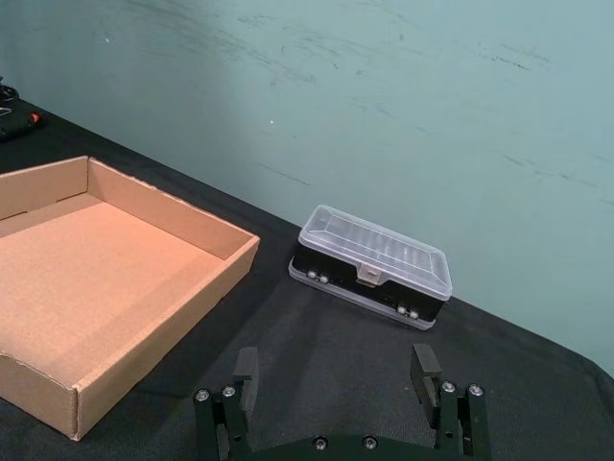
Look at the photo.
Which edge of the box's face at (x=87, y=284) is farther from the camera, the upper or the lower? Upper
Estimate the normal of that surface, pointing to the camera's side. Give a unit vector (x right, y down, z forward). x=0.31, y=-0.84, z=-0.45
